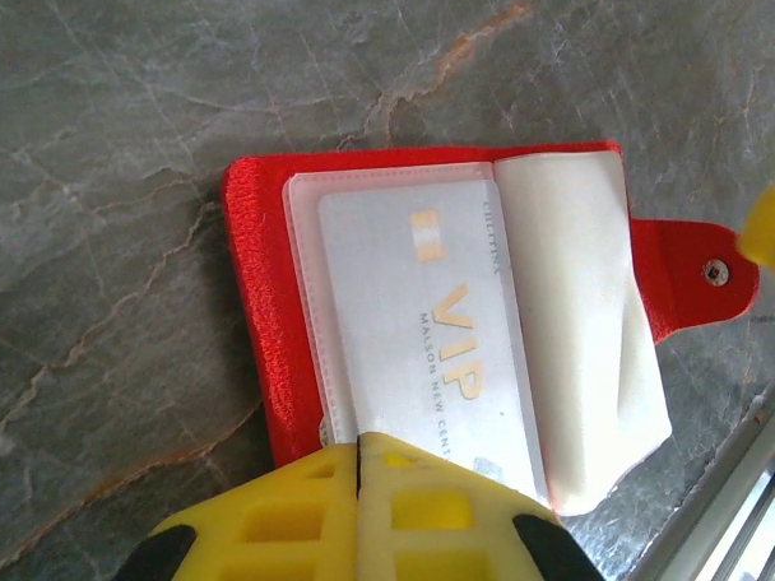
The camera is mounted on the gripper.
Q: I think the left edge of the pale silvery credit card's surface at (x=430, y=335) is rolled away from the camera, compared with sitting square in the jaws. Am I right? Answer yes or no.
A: No.
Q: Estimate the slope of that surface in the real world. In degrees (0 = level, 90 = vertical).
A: 1°.
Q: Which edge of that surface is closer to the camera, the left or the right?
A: Left.
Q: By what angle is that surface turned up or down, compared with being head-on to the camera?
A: 0°.
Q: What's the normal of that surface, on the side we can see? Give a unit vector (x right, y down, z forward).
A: [0.62, -0.07, -0.78]
